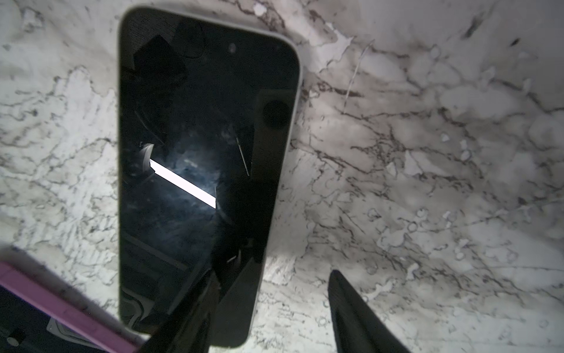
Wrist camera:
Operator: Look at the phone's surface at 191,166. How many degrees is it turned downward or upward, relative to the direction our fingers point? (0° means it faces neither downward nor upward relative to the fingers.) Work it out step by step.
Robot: Normal (right, down, forward): x=0.03, y=0.29, z=-0.96
Fingers: x=-0.05, y=-0.48, z=0.88
Result: Upward by 12 degrees.
